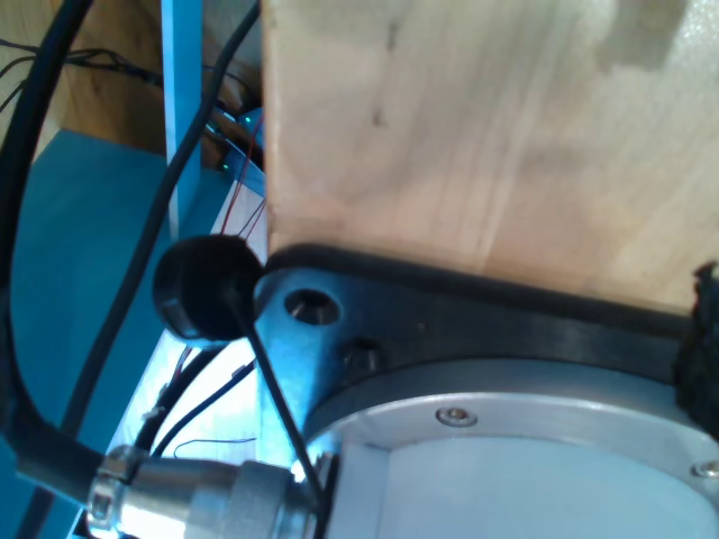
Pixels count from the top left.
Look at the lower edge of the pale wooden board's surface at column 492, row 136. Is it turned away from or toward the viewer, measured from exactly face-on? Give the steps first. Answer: Normal (right, down, forward): x=-0.17, y=0.73, z=-0.67
Result: Away from the viewer
